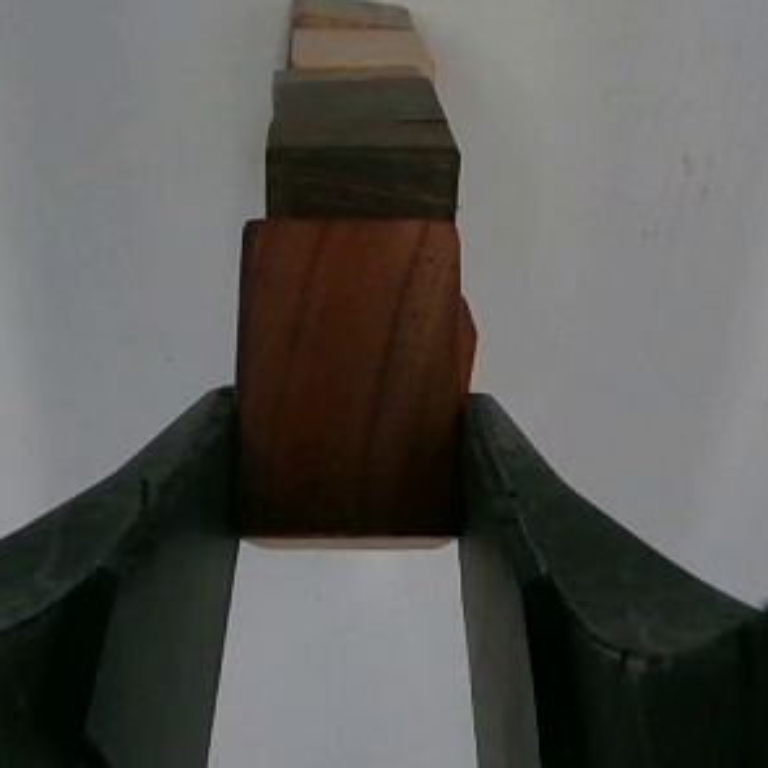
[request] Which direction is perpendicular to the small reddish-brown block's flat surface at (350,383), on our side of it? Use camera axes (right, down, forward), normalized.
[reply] [0.02, -0.03, -1.00]
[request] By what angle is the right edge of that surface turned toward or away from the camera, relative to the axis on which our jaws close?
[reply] 2° away from the camera.
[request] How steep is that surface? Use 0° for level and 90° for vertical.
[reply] 34°.
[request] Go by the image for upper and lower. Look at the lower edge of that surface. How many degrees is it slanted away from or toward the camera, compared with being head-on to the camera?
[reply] 1° toward the camera.
